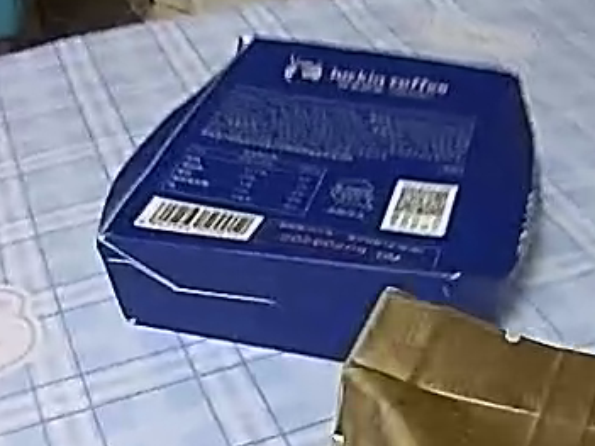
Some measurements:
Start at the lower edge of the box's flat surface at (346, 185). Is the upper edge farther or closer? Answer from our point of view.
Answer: Farther
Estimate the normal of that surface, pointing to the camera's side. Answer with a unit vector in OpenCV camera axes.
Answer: (0.02, -0.81, -0.58)
